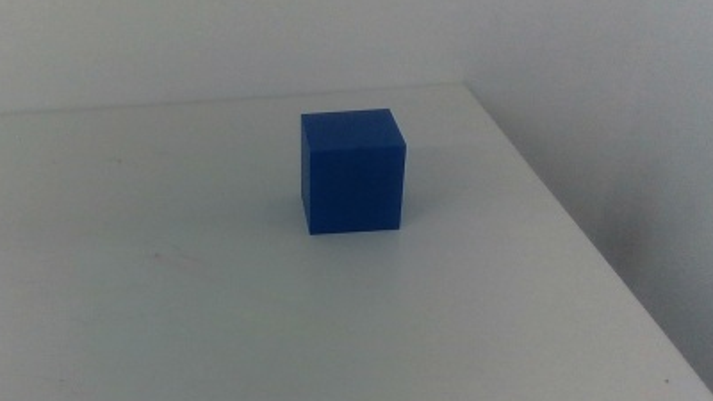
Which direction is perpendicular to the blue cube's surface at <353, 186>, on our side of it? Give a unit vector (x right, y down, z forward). [0.18, 0.47, -0.86]
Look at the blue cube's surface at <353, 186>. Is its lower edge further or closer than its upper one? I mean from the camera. Further.
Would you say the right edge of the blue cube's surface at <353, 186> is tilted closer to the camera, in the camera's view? No.
